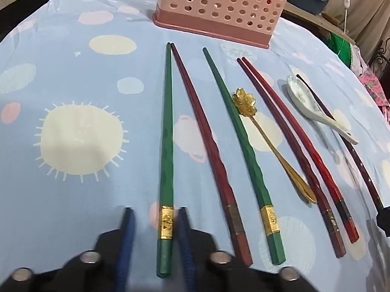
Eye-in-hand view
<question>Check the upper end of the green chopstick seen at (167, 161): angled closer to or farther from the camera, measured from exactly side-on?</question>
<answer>Farther</answer>
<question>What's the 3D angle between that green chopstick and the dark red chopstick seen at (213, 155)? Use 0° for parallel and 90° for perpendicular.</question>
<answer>10°</answer>
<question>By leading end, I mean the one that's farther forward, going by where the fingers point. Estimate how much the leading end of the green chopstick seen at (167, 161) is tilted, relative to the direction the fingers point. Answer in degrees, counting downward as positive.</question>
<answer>-39</answer>
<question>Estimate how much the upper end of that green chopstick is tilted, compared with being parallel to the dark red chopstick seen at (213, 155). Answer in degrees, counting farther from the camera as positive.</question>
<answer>2</answer>
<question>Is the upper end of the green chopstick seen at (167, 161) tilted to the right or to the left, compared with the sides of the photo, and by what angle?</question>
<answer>1° right</answer>
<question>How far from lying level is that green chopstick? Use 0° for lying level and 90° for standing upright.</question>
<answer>0°</answer>
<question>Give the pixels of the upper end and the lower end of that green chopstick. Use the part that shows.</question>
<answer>(168, 43) and (164, 278)</answer>
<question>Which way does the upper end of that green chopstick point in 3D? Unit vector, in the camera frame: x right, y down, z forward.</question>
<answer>[-0.06, -0.78, 0.62]</answer>
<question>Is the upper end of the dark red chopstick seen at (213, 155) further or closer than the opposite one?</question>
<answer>Further</answer>
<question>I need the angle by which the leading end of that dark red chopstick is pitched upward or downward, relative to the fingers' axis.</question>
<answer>40° up</answer>
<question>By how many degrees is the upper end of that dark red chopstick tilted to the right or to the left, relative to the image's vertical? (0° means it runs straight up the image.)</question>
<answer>18° left</answer>
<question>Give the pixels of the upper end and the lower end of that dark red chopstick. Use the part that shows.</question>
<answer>(172, 45) and (245, 267)</answer>
